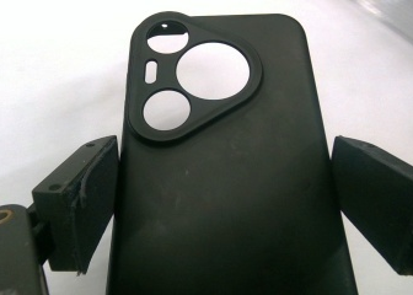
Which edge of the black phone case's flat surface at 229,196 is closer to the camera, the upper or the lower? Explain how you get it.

Normal (right, down, forward): [0.06, -0.34, -0.94]
Result: lower

